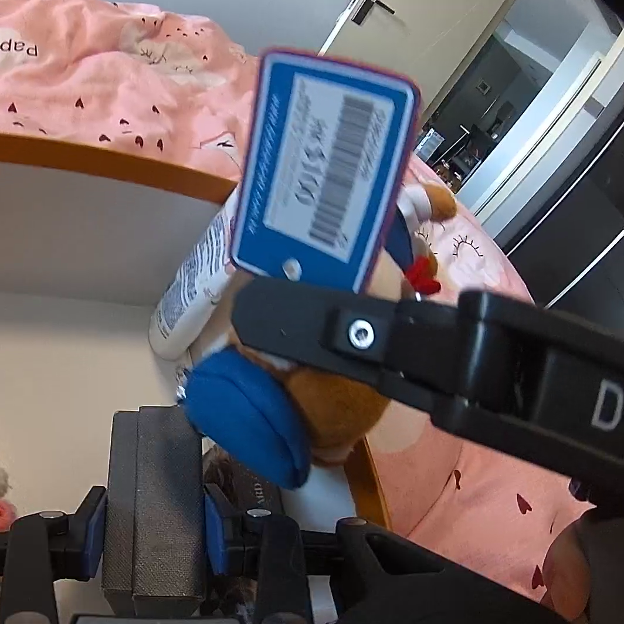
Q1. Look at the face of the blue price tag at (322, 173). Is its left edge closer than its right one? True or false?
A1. false

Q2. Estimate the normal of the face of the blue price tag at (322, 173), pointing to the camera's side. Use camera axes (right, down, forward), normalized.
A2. [-0.34, 0.31, -0.89]

